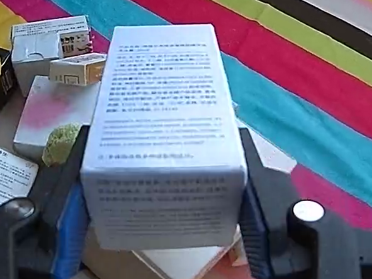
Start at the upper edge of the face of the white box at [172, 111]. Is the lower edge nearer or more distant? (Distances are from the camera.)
nearer
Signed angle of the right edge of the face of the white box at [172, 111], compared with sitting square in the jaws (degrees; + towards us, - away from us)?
-4
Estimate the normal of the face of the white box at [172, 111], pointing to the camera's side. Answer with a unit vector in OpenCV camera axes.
x=0.10, y=-0.72, z=-0.69
